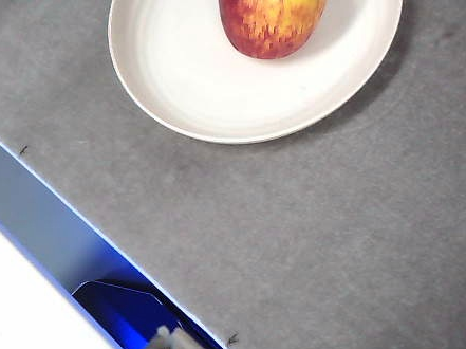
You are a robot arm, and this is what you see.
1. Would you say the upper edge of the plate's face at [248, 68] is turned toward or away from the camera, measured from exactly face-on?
Away.
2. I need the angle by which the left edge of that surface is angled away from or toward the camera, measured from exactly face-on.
6° away.
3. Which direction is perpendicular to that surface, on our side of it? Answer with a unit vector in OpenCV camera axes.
[-0.11, -0.37, -0.92]
